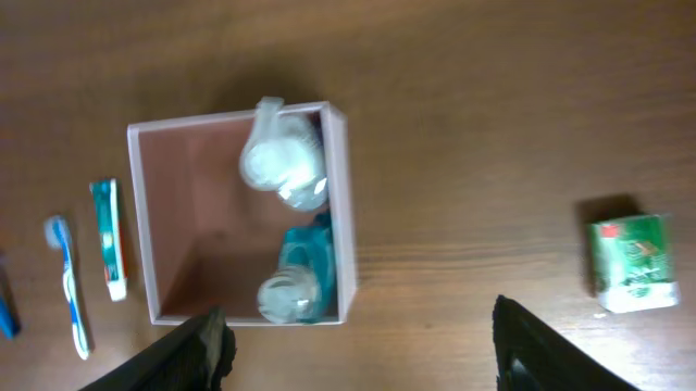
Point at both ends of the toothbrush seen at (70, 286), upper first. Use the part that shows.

(57, 215) and (83, 360)

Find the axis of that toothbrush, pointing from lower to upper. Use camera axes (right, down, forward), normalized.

(-0.11, -0.99, -0.09)

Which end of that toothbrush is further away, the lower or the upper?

lower

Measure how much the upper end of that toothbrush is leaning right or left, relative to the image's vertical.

left by 10°

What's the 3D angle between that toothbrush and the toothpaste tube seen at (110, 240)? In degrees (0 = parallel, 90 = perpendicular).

7°

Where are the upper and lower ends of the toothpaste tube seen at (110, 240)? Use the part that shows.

(103, 180) and (119, 300)

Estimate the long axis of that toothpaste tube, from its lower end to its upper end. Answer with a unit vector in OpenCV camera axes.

(-0.15, -0.99, 0.02)

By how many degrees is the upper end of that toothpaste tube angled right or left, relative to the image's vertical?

left by 7°

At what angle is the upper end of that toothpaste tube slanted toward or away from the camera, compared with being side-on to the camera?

0°

